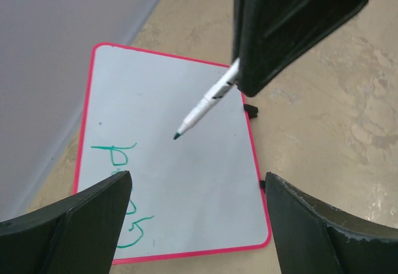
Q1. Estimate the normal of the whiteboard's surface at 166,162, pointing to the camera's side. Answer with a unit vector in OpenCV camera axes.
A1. (0.31, -0.44, -0.84)

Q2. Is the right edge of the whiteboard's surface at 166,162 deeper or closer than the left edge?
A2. deeper

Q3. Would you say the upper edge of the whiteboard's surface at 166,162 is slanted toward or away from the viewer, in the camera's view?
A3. away

